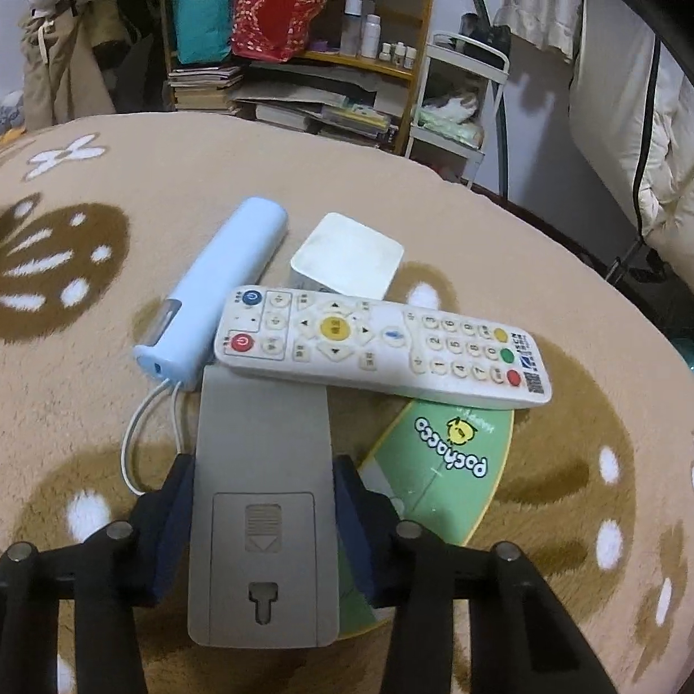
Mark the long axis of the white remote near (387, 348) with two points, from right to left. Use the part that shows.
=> (554, 381) and (215, 322)
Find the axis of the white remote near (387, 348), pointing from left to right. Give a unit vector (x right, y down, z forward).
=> (0.97, 0.15, 0.20)
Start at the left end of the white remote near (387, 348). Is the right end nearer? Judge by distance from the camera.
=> No.
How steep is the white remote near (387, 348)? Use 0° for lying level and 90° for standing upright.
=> 0 degrees.
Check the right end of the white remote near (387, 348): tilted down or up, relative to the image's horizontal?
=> Down.
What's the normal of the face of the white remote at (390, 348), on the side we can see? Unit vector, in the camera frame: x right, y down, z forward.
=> (0.24, -0.49, -0.84)
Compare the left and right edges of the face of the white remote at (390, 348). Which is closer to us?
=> Left.
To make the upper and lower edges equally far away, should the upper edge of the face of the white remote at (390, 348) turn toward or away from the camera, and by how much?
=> Turn it toward the camera by 31 degrees.
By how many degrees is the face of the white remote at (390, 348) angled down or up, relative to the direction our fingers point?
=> Up by 40 degrees.
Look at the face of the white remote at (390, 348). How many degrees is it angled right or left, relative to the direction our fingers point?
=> Right by 2 degrees.
